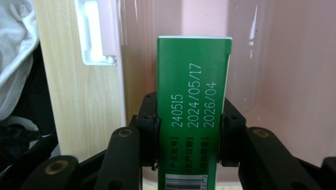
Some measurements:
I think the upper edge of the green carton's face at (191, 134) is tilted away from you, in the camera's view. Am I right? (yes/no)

no

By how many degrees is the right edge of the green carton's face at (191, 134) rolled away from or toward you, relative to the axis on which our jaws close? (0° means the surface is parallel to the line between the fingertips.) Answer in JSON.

{"direction": "toward", "degrees": 2}

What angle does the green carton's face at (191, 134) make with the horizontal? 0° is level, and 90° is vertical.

2°

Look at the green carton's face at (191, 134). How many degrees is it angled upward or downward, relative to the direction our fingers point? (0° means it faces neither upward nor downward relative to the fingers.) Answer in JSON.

{"direction": "up", "degrees": 5}

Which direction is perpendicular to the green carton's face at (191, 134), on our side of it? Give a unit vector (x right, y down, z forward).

x=-0.02, y=0.23, z=-0.97

